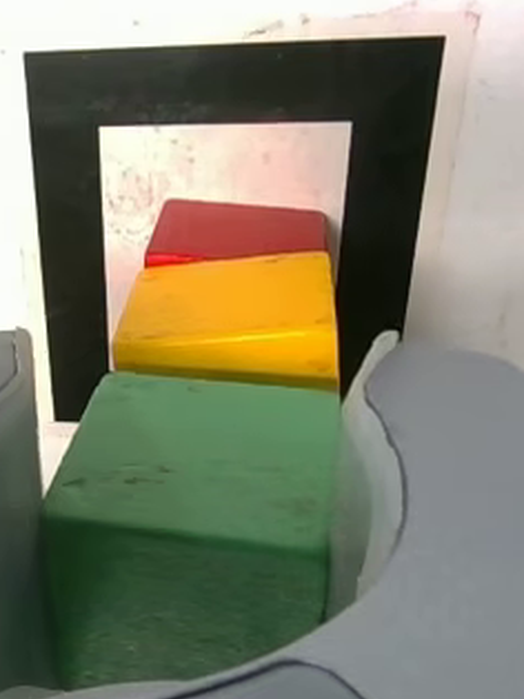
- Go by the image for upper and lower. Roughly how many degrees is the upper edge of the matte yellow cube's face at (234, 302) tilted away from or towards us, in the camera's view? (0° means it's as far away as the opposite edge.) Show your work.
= Normal (right, down, forward): [-0.04, -0.88, -0.47]
Result: away by 65°
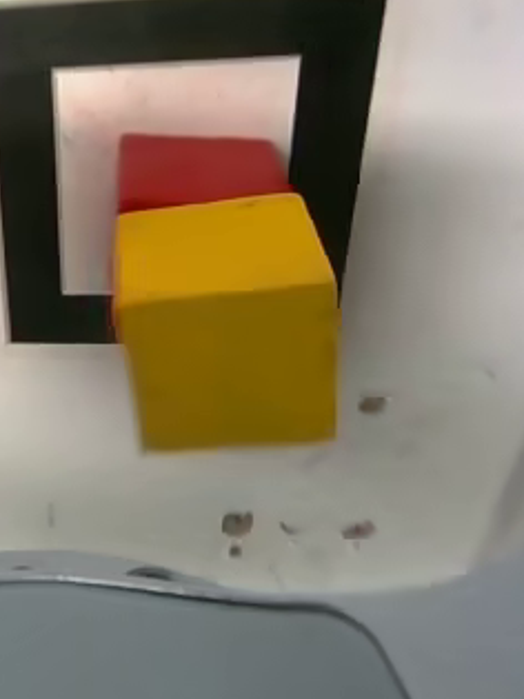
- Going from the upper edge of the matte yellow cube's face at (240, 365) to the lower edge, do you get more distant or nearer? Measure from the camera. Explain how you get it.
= Normal (right, down, forward): [0.14, 0.57, -0.81]
Result: more distant
